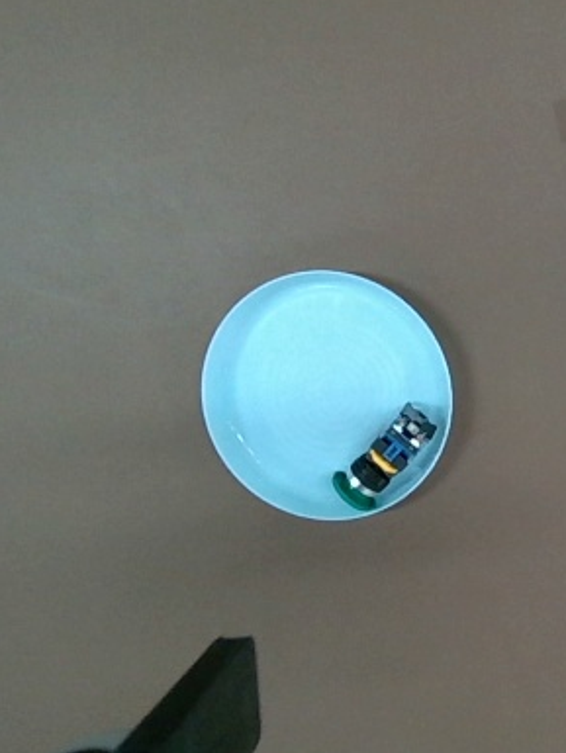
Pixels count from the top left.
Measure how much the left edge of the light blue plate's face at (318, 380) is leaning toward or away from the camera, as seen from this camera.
19° away
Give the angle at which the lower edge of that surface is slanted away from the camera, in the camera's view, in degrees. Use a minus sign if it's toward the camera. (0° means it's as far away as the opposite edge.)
9
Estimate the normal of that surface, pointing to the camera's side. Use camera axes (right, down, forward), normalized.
(-0.36, 0.15, -0.92)
